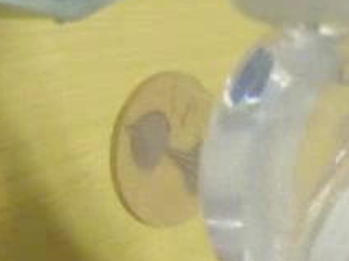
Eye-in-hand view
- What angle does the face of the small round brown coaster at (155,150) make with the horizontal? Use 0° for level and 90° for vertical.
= 1°
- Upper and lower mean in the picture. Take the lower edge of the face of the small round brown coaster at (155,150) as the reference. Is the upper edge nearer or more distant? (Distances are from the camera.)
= nearer
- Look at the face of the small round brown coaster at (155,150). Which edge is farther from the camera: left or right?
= right
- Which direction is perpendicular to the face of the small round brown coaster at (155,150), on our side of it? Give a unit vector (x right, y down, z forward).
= (0.77, 0.10, -0.63)
